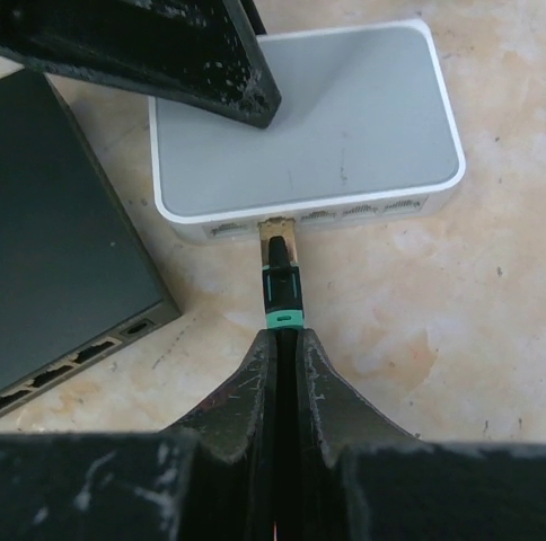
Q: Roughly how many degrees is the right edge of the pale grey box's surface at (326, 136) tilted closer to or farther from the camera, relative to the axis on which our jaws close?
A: 0°
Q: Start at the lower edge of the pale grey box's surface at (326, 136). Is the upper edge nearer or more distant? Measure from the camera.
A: More distant
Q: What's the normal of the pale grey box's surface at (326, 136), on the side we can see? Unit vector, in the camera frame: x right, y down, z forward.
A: [-0.05, -0.28, -0.96]
